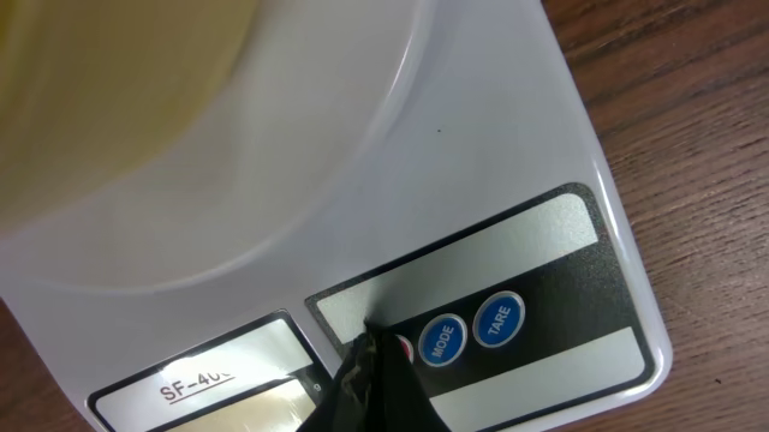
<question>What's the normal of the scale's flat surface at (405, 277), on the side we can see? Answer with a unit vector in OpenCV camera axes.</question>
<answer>[-0.08, 0.27, -0.96]</answer>
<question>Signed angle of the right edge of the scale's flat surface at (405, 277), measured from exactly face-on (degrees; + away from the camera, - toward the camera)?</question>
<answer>-2</answer>
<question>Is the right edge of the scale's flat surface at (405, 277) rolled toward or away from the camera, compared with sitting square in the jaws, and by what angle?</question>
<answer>4° toward the camera</answer>
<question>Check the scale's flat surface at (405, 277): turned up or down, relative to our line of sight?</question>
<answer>Down</answer>
